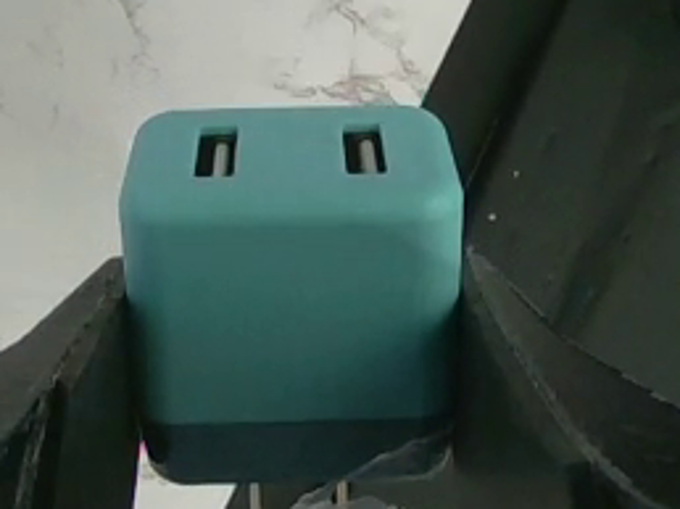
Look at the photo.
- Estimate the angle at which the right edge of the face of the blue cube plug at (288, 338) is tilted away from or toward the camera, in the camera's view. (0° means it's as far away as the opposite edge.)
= Away from the camera by 1 degree
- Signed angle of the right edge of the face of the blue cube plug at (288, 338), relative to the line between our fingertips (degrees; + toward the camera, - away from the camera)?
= -2
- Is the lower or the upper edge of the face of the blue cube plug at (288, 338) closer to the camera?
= The upper edge
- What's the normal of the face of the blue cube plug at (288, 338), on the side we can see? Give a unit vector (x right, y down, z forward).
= [0.06, 0.54, -0.84]
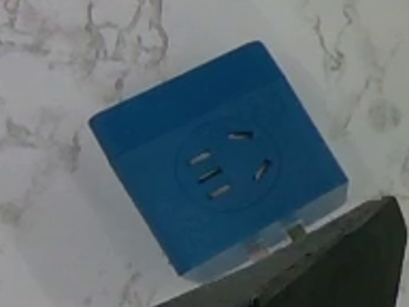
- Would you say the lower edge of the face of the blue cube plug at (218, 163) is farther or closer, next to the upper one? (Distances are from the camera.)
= Closer
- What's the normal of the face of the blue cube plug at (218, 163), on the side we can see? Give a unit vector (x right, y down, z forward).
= [-0.13, -0.19, -0.97]
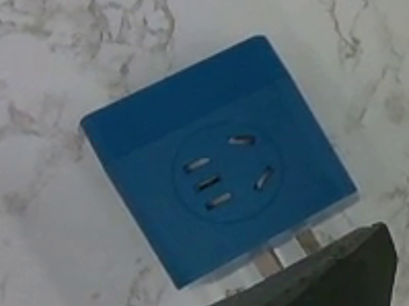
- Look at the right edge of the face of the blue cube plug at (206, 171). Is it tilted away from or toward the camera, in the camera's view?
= Toward the camera
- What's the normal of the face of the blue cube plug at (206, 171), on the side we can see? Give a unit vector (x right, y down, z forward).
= [-0.19, -0.11, -0.98]
